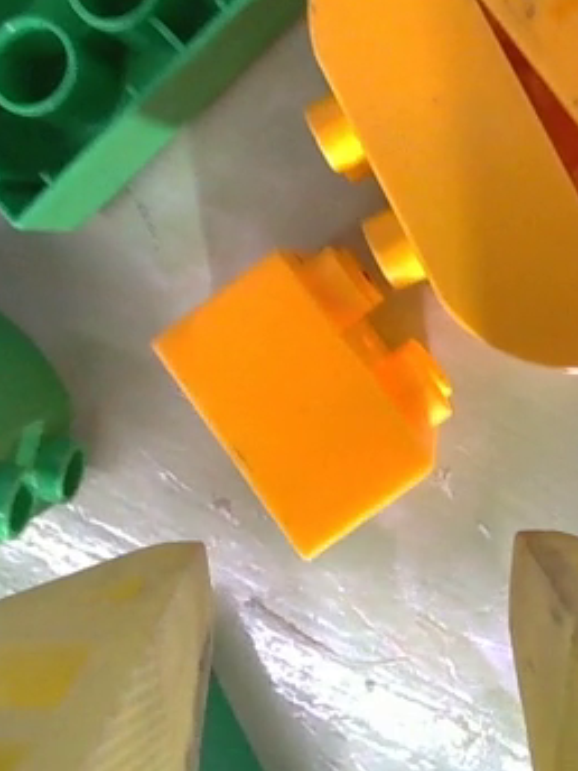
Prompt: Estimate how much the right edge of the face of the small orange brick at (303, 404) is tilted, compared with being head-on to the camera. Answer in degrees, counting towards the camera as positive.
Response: 7

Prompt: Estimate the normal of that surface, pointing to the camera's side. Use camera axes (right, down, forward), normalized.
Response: [-0.14, 0.11, -0.98]

